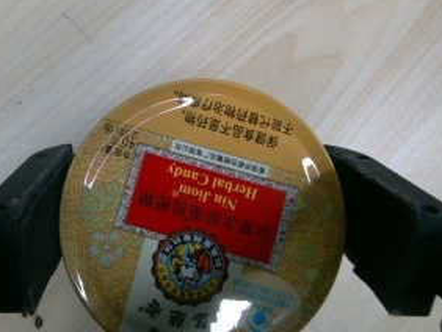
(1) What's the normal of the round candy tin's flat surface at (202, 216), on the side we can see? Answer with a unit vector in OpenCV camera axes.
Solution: [0.15, -0.03, -0.99]
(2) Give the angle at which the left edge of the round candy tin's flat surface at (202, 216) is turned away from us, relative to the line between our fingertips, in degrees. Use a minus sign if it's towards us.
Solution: 0
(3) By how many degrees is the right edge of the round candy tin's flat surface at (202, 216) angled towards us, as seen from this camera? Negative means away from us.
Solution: -6
